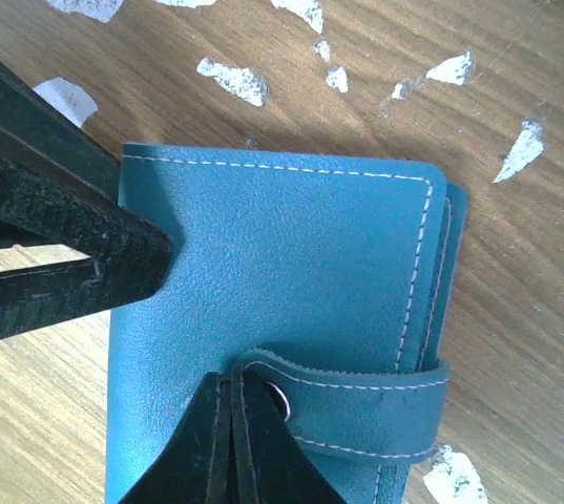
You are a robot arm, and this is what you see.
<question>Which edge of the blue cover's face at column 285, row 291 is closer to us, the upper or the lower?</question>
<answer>Upper.</answer>
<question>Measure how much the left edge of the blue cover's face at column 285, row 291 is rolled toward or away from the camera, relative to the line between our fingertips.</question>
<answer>Away by 11°.</answer>
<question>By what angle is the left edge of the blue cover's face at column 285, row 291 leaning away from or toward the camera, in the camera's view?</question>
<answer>Away by 4°.</answer>
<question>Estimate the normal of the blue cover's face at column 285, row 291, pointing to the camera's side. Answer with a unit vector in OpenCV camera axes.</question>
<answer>(-0.08, 0.16, -0.98)</answer>
